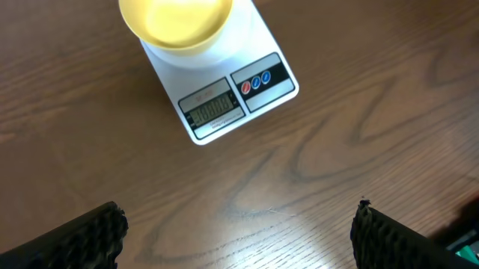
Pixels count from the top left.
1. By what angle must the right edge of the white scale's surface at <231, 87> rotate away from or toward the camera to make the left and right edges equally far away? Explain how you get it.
Normal (right, down, forward): (0.07, -0.03, -1.00)
Result: Turn it 3° toward the camera.
